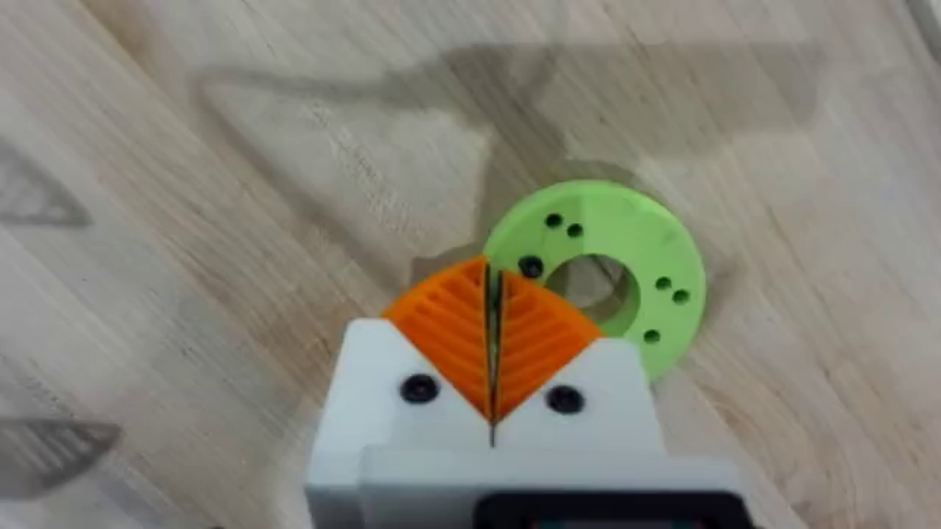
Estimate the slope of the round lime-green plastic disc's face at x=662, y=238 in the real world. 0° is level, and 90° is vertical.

7 degrees

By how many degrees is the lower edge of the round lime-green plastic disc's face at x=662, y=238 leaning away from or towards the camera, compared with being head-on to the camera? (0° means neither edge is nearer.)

21 degrees away from the camera

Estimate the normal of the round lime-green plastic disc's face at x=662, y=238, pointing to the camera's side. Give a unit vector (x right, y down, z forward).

x=0.00, y=0.38, z=-0.93

